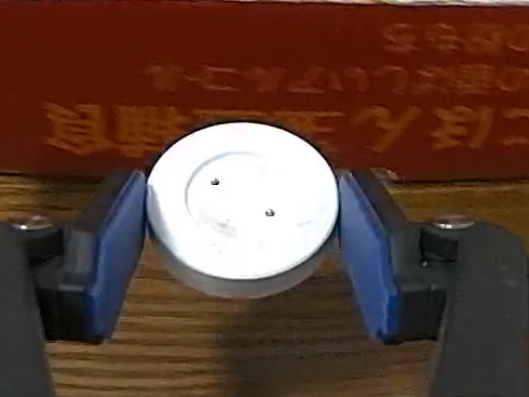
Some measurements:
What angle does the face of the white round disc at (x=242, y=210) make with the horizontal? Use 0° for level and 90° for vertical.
13°
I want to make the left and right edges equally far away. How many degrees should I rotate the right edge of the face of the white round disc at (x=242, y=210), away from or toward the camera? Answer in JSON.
{"turn": "toward", "degrees": 2}
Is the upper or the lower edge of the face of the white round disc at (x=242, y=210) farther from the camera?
upper
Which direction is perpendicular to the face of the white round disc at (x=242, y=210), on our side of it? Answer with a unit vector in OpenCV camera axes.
x=0.05, y=-0.50, z=-0.86
